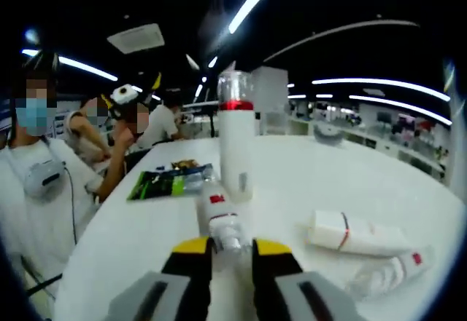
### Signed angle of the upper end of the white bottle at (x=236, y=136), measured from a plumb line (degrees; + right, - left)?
-1

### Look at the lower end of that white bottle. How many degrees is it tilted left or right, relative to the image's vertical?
1° right

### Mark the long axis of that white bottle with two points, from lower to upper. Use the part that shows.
(x=237, y=202) and (x=235, y=70)

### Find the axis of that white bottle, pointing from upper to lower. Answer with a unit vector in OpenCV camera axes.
(0.02, 0.97, 0.23)

